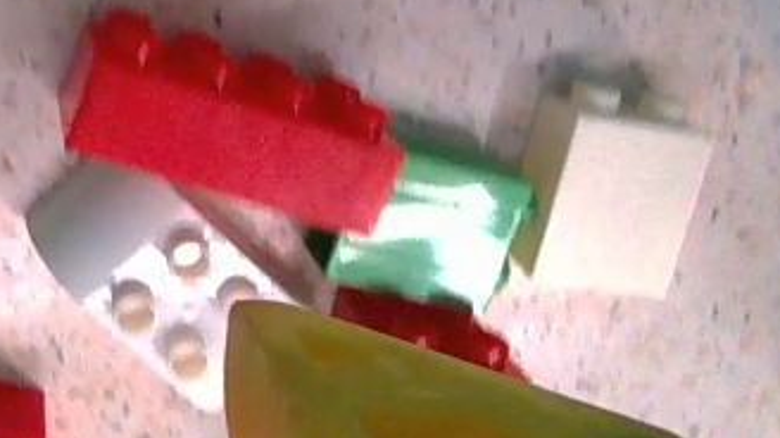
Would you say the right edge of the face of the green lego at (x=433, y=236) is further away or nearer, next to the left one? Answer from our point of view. Further away.
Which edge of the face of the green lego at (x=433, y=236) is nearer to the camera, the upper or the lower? The upper edge.
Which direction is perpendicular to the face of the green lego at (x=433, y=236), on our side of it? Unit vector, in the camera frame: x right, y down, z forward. x=0.37, y=0.46, z=-0.81
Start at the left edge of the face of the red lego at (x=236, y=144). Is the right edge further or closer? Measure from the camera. Further.
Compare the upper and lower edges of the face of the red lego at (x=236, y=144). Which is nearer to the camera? The upper edge.
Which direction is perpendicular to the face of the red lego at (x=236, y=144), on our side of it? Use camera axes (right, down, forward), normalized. x=0.35, y=0.40, z=-0.85
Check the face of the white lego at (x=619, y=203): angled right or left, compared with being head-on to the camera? Right.
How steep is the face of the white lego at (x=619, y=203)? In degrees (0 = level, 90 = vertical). 1°.
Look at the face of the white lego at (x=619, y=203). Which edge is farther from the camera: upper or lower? The lower edge.
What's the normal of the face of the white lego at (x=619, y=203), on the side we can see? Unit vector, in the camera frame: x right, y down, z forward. x=0.36, y=0.40, z=-0.84
